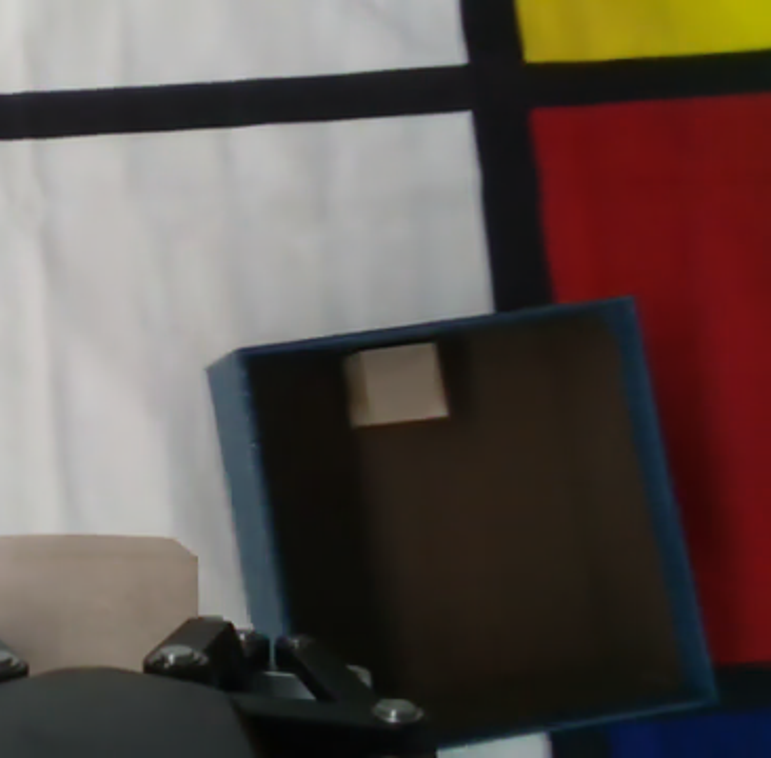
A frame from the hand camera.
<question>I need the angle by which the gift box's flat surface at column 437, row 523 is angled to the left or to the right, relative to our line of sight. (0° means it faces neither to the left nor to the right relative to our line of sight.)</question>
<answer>22 degrees to the right</answer>
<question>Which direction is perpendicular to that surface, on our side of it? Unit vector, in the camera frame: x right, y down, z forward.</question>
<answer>(0.33, -0.08, -0.94)</answer>
